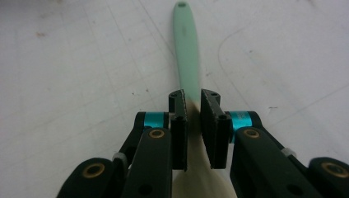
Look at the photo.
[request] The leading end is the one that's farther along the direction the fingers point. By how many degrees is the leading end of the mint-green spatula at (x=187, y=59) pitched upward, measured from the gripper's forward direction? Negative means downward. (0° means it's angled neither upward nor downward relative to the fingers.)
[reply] 46
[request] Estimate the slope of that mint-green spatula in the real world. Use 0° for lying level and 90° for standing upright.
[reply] 1°
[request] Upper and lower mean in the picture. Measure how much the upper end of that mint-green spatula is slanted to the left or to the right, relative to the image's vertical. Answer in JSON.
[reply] {"direction": "left", "degrees": 7}
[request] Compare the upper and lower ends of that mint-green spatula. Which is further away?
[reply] Upper
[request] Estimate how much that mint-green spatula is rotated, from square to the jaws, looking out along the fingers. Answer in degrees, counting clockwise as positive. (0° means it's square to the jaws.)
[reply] -5
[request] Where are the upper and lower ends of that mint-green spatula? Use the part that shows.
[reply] (x=180, y=1) and (x=193, y=111)
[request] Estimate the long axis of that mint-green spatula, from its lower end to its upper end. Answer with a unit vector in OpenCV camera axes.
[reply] [-0.06, -0.90, 0.44]
